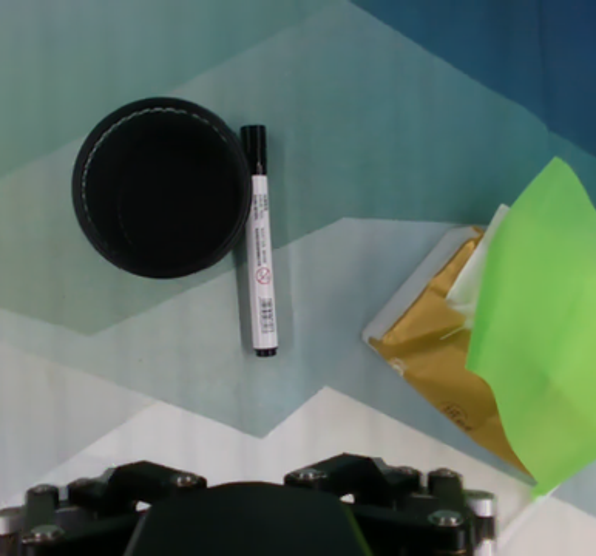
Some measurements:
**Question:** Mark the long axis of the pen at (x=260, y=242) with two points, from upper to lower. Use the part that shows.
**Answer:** (x=257, y=125) and (x=263, y=356)

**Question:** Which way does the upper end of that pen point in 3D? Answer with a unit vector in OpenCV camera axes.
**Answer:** [-0.02, -1.00, -0.06]

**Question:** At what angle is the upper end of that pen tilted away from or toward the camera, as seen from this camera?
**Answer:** 0°

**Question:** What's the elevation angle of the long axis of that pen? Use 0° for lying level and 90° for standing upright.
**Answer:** 3°

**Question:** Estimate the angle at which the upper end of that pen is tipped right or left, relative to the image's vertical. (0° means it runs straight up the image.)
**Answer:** 1° left

